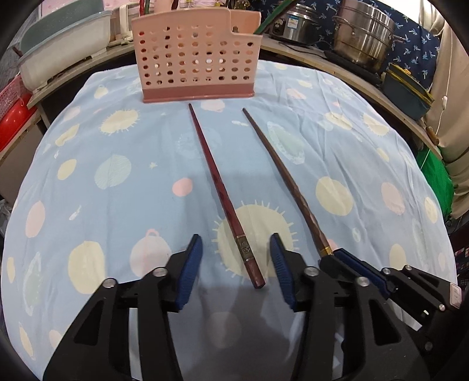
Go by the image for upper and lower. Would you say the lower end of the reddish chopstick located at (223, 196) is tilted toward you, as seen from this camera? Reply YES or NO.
YES
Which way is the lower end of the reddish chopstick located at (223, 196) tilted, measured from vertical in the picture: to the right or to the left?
Right.
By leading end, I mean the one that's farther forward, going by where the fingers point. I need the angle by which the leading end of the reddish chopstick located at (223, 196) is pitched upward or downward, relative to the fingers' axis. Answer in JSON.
{"direction": "up", "degrees": 40}
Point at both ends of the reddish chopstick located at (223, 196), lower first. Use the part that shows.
(260, 288) and (189, 103)
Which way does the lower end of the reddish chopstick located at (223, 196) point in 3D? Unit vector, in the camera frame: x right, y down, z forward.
[0.34, 0.78, -0.53]
